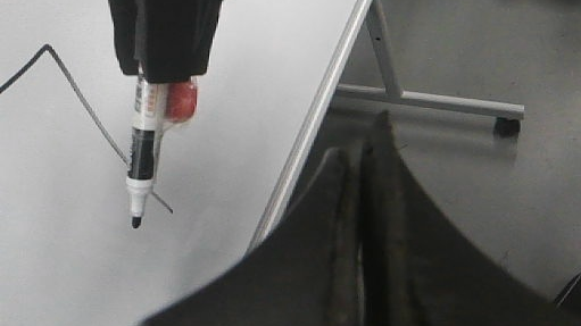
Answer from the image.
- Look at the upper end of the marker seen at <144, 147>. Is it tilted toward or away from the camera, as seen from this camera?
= toward
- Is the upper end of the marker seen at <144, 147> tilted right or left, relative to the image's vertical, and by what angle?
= right by 7 deg
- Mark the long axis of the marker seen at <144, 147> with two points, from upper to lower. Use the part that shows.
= <154, 72> and <135, 227>
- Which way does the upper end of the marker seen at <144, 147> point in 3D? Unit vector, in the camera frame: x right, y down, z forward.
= (0.14, -0.92, -0.37)
